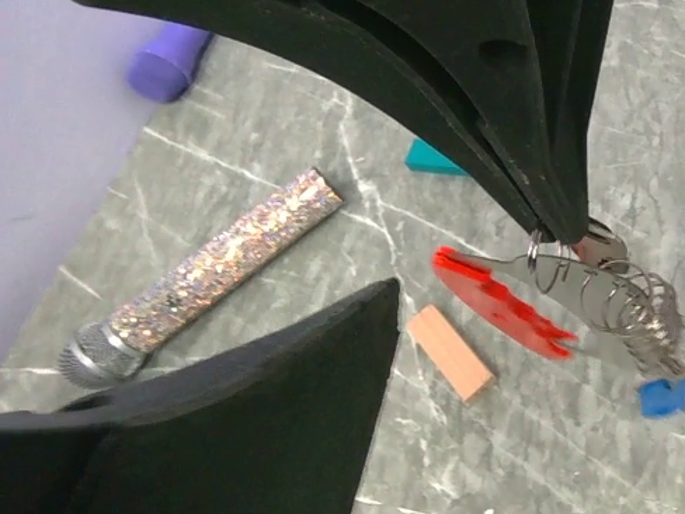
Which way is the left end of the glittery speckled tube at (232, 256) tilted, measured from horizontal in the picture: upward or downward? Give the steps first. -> Ends: left (121, 341); right (327, 183)
Result: down
